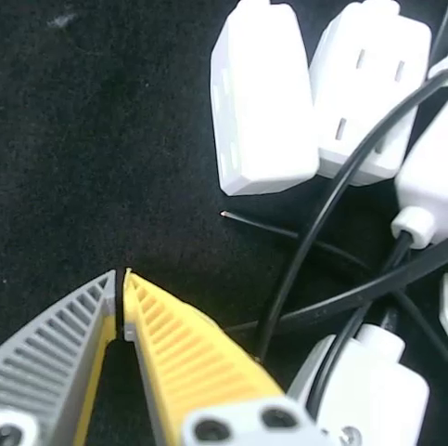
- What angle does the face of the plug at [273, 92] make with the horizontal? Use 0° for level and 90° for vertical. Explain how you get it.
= Normal (right, down, forward): (0.30, -0.06, -0.95)
Up: (0.24, -0.04, -0.97)
Result: 4 degrees
